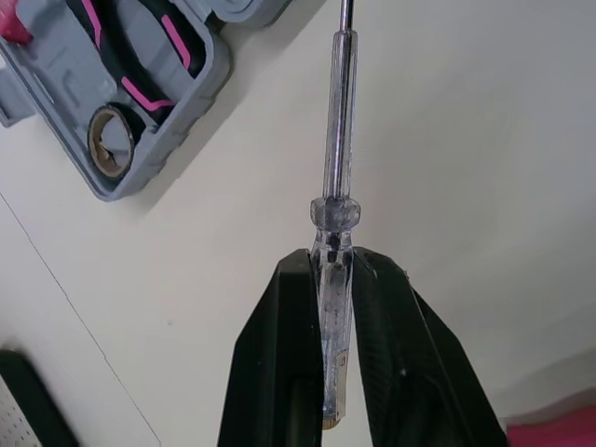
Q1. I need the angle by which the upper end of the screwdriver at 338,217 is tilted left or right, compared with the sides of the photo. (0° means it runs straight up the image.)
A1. Right by 1°.

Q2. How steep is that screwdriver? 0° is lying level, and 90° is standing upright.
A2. 6°.

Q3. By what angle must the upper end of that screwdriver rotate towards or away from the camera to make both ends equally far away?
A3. Turn it away from the camera by 9°.

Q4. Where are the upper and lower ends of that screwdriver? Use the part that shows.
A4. 341,0 and 334,429

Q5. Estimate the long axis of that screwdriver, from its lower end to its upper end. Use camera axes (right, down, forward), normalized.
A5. (0.00, -0.99, -0.13)

